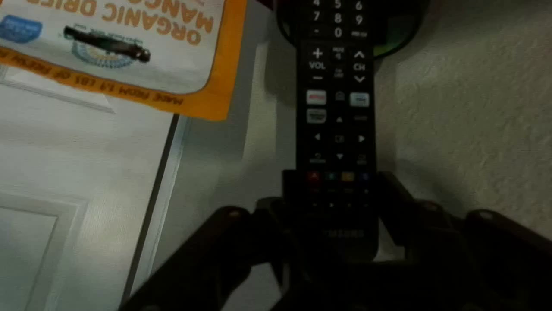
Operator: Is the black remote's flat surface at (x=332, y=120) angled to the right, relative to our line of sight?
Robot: yep
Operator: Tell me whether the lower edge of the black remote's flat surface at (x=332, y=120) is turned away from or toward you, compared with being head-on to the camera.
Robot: toward
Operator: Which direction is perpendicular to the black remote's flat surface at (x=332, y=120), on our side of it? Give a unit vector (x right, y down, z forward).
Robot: (0.12, -0.16, -0.98)
